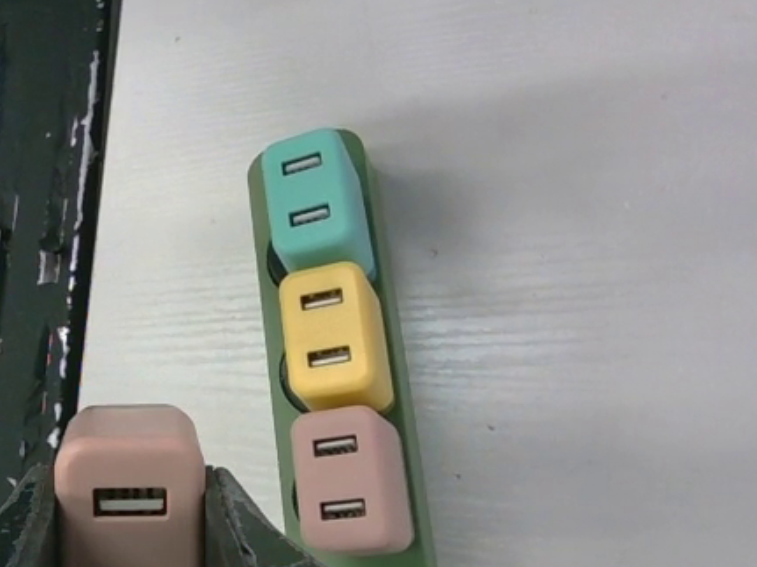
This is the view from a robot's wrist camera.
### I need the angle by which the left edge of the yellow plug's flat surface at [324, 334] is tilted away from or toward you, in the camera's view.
away from me by 12°

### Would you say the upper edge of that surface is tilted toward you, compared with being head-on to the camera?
nope

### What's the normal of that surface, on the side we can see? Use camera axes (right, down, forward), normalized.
[-0.13, -0.33, -0.93]

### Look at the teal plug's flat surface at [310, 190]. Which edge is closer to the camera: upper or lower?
the lower edge

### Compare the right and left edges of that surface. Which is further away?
the left edge

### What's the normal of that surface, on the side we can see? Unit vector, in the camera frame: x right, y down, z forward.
[-0.16, -0.33, -0.93]

